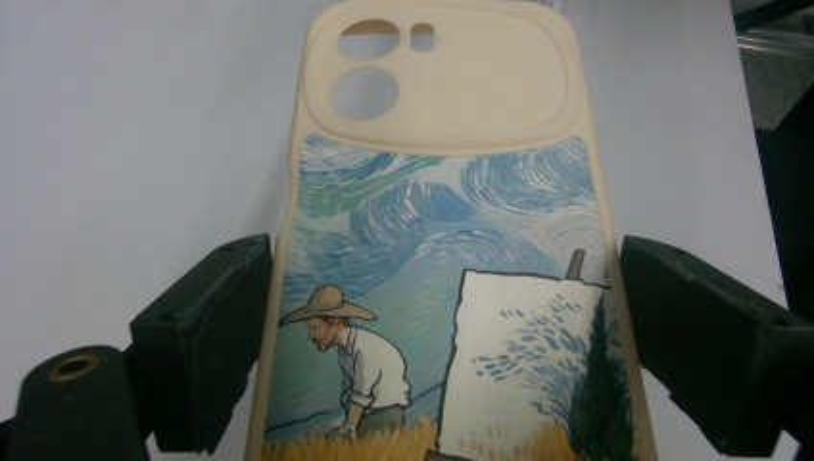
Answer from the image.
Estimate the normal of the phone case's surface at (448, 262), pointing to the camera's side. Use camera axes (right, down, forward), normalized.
[0.01, -0.40, -0.92]
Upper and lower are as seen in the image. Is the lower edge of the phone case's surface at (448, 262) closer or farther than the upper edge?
closer
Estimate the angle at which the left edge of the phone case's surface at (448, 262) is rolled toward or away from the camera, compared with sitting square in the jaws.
0 degrees
